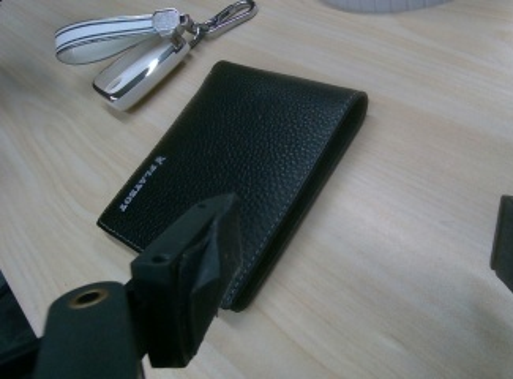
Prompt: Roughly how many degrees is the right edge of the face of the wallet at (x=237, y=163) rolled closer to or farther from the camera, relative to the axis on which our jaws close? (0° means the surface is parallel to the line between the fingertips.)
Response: closer to the camera by 15 degrees

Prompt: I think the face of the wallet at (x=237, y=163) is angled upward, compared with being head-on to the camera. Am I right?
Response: yes

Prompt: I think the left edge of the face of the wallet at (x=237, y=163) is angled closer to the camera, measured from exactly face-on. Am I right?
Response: no

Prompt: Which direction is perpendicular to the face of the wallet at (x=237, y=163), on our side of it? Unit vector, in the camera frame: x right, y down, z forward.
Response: x=-0.43, y=-0.47, z=-0.77

